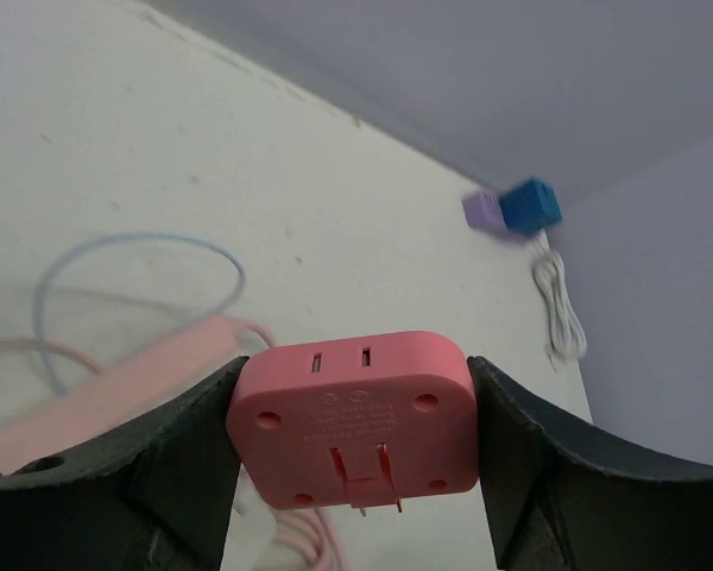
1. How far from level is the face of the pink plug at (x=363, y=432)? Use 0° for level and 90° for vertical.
68°
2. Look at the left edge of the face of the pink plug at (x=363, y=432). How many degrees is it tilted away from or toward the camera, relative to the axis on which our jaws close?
0°
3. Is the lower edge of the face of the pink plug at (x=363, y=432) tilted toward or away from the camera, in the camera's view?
away
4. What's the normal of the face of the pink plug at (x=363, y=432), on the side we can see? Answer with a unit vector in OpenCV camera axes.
[-0.04, 0.54, -0.84]
